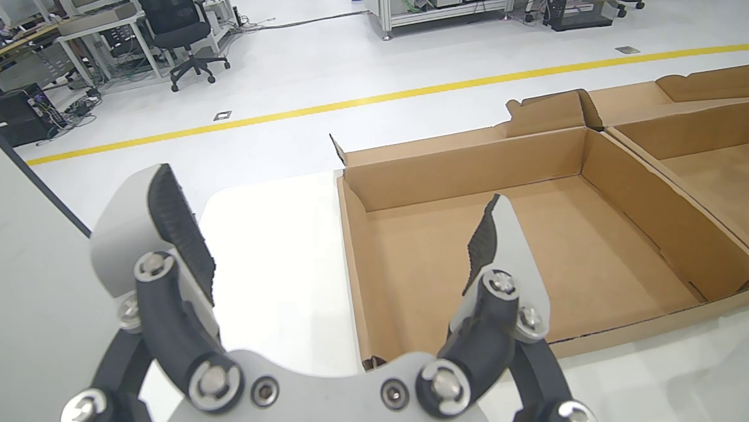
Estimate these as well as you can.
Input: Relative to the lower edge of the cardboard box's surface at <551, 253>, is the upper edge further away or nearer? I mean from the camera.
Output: Further away
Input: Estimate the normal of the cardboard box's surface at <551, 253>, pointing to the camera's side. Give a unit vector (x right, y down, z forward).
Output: [-0.08, -0.69, -0.72]
